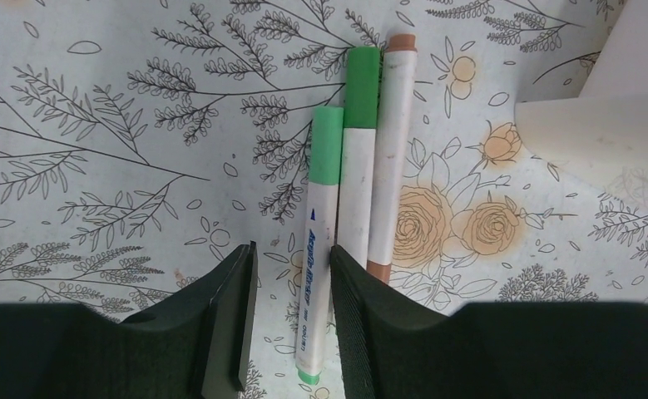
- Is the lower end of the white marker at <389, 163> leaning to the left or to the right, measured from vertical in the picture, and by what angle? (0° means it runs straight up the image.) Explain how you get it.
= Ends: lower <375, 281>; upper <403, 34>
Result: left by 7°
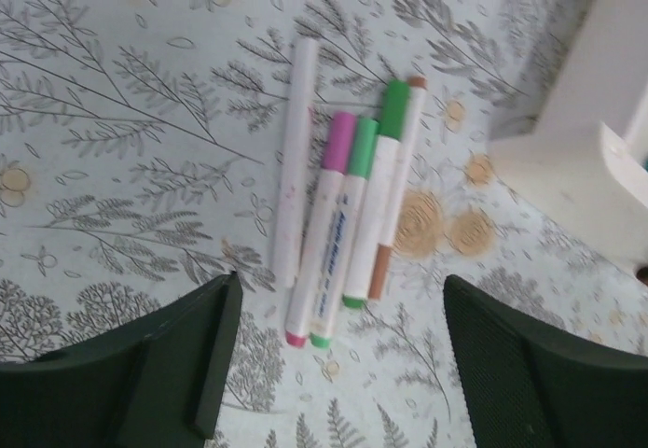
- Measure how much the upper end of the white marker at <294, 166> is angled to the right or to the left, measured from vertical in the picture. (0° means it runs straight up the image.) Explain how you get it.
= Ends: upper <304, 37>; lower <285, 286>
Result: right by 4°
